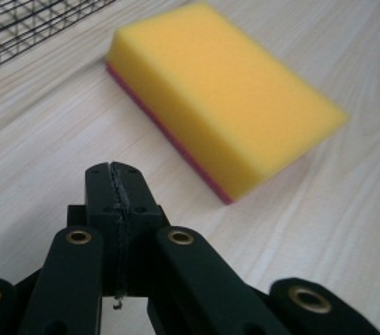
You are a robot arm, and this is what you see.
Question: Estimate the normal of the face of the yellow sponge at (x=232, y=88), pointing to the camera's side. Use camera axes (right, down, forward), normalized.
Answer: (0.38, -0.47, -0.80)

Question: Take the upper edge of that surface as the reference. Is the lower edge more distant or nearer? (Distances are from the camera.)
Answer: nearer

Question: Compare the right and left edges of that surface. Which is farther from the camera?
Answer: right

